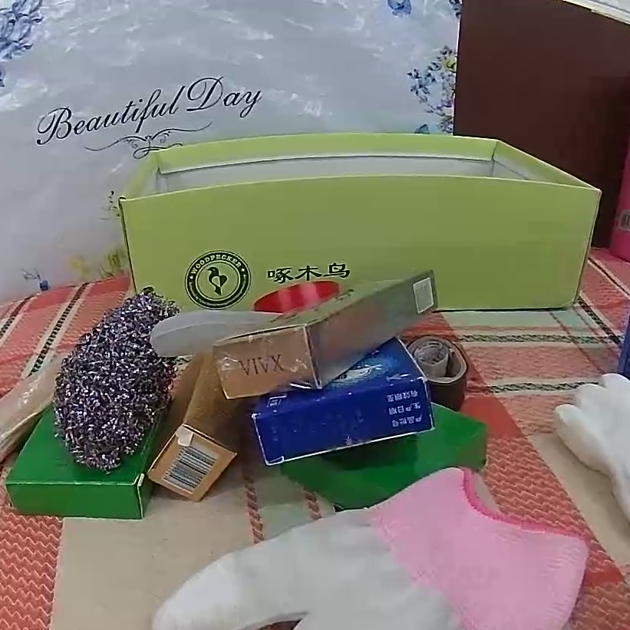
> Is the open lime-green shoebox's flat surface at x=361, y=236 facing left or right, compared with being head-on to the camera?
right
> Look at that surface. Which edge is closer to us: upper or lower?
the upper edge
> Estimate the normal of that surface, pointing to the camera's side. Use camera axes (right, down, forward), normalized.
(0.15, 0.47, -0.87)
